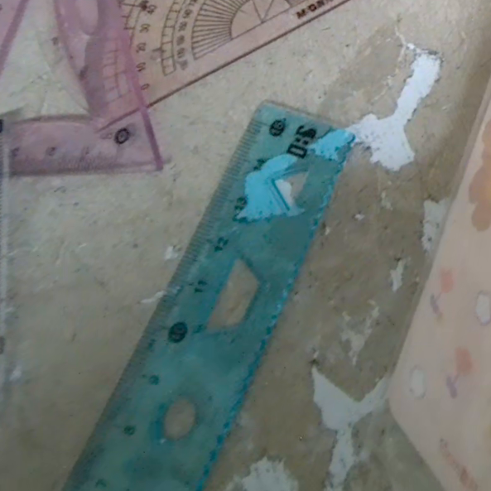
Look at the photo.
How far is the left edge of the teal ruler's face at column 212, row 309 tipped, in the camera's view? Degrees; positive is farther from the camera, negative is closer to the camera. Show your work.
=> Normal (right, down, forward): [-0.48, -0.04, -0.87]
Result: 31
